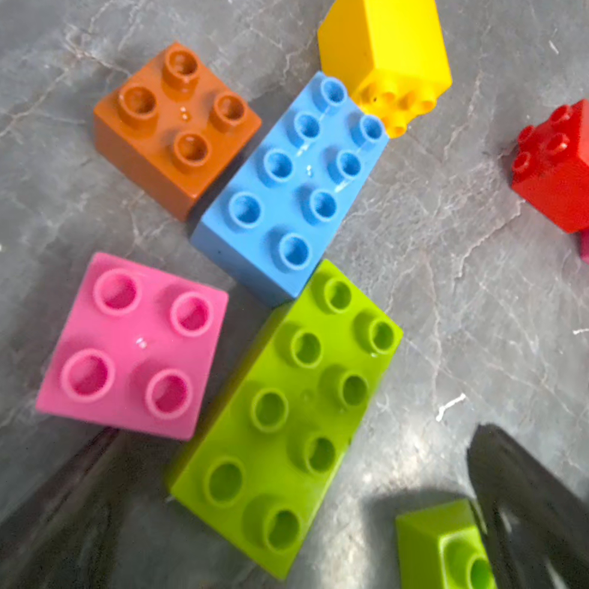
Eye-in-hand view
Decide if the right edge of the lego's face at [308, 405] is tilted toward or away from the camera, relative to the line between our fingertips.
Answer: away
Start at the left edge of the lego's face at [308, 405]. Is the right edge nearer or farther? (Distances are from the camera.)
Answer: farther
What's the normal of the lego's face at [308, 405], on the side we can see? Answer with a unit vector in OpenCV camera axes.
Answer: x=0.36, y=-0.17, z=-0.92
